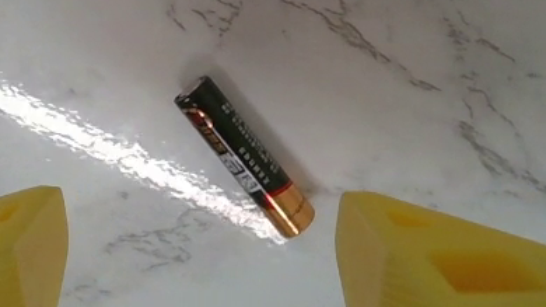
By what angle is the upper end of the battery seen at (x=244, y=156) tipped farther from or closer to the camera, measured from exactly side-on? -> closer to the camera by 20 degrees
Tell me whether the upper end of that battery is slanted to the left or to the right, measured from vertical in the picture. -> to the left
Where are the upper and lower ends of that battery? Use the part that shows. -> (x=189, y=87) and (x=304, y=230)
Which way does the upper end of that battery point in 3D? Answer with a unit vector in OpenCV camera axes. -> [-0.59, -0.73, -0.36]
